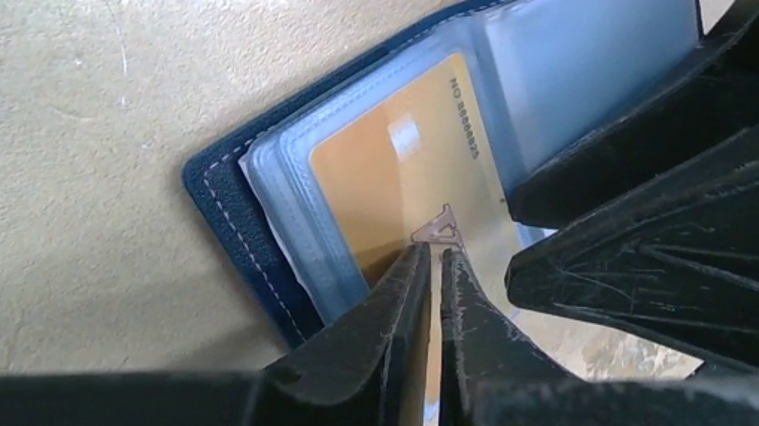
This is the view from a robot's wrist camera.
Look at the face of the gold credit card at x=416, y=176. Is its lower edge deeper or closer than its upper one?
Deeper

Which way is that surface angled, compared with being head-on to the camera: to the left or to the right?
Right

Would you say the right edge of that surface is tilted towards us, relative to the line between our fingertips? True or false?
False

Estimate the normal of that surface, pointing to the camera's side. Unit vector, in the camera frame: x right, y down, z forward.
x=0.63, y=0.21, z=-0.75

